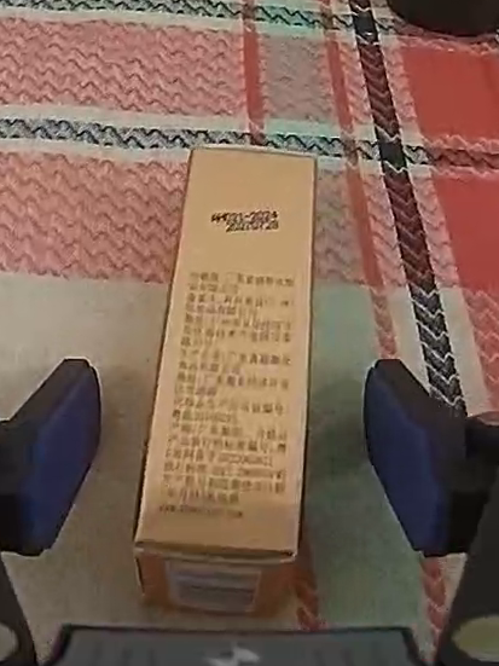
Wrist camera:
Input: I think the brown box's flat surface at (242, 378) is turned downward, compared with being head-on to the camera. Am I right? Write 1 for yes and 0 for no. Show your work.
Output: Normal (right, down, forward): x=0.03, y=-0.51, z=-0.86
Result: 0
